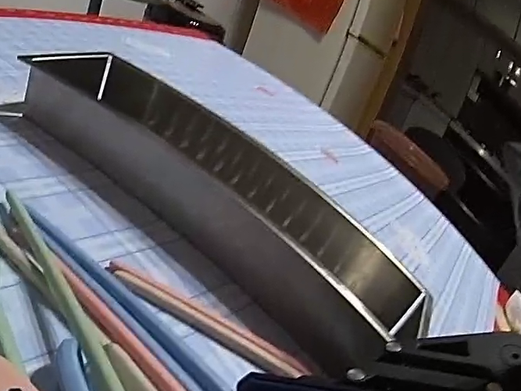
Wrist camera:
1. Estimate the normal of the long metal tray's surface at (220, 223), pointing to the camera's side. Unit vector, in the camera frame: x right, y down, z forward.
(-0.43, 0.30, -0.85)
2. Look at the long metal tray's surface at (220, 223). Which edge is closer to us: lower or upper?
The upper edge
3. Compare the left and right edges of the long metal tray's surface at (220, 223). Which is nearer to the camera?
The right edge
